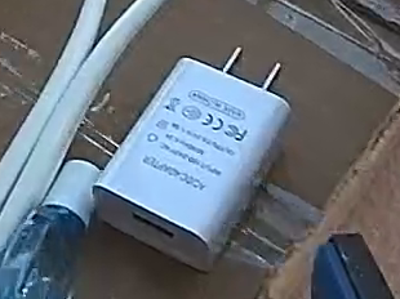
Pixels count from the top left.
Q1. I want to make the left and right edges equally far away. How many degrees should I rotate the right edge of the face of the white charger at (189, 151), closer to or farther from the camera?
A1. turn it farther from the camera by 3°

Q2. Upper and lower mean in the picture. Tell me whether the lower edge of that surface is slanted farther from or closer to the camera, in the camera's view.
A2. closer

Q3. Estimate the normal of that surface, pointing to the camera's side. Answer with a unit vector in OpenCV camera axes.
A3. x=-0.03, y=-0.50, z=-0.87

